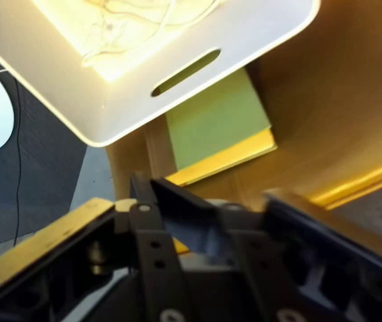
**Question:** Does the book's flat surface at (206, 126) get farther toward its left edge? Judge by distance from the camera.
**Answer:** yes

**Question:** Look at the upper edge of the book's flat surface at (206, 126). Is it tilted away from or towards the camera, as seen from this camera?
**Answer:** away

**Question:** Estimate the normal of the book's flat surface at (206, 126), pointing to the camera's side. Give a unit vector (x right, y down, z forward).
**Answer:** [-0.49, -0.40, -0.77]

